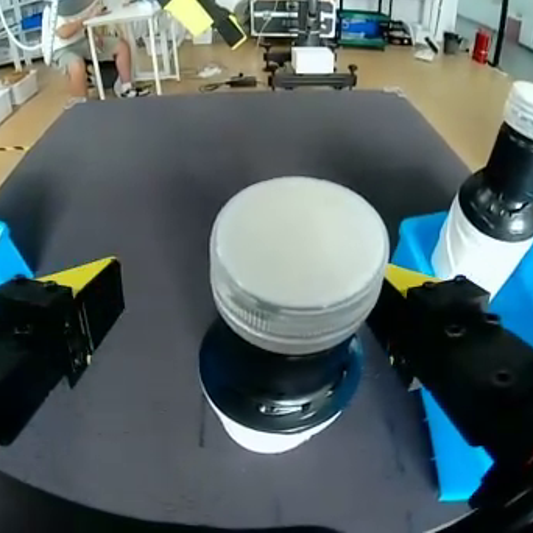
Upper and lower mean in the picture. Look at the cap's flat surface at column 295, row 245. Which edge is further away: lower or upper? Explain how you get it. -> Normal (right, down, forward): x=0.01, y=-0.52, z=-0.85
Result: The upper edge.
